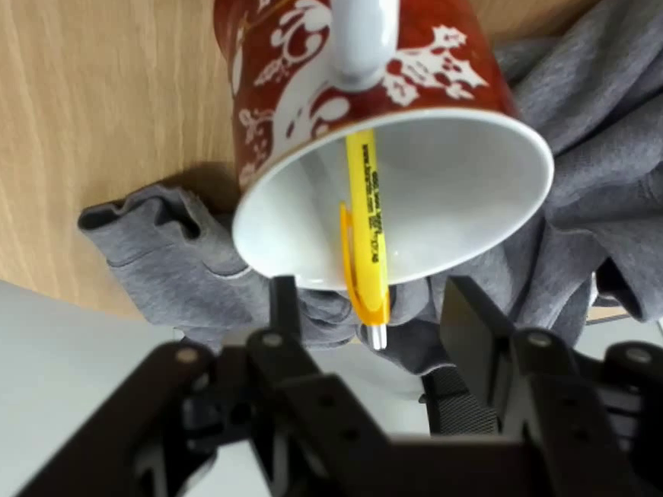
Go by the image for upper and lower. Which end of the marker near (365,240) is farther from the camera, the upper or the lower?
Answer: Lower
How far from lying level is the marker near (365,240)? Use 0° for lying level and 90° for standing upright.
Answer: 39°
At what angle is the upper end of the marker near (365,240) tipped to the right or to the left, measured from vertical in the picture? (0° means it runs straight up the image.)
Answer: 4° left
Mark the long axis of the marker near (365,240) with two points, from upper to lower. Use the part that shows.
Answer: (357,131) and (372,350)
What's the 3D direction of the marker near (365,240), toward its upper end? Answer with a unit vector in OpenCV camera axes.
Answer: [-0.08, -0.91, -0.40]
